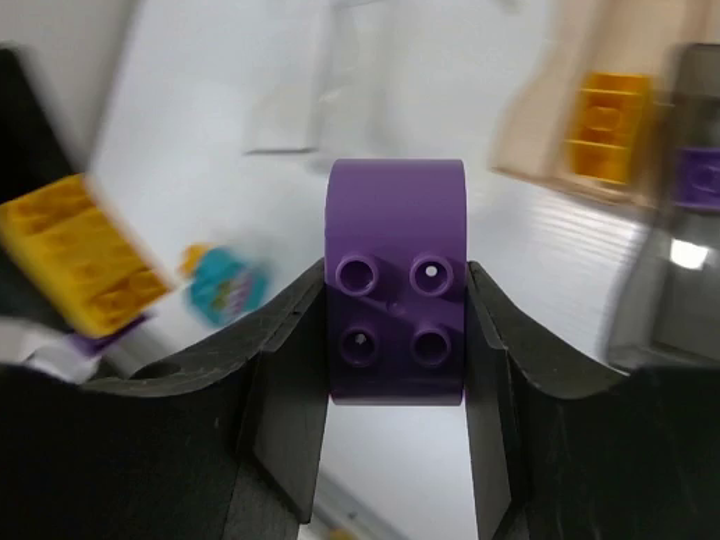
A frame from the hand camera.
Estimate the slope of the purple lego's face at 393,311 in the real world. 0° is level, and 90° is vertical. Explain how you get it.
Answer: Normal (right, down, forward): (-0.15, 0.19, -0.97)
Up: (-0.65, -0.06, -0.76)
Result: 35°
